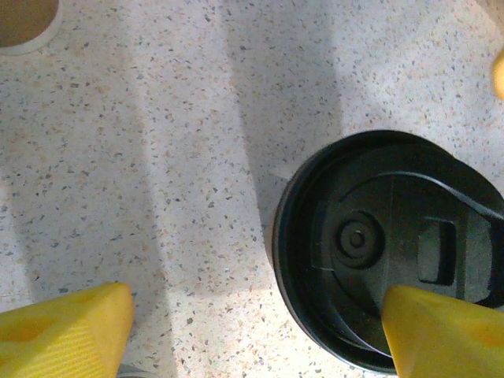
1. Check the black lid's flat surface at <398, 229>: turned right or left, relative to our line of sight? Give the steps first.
Normal (right, down, forward): [0.16, -0.10, -0.98]
Result: right
